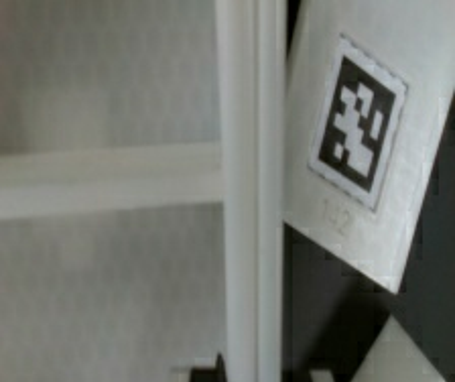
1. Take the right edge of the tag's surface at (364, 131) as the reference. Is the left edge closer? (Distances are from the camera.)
yes
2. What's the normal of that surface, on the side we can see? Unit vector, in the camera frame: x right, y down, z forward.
[0.07, 0.18, -0.98]
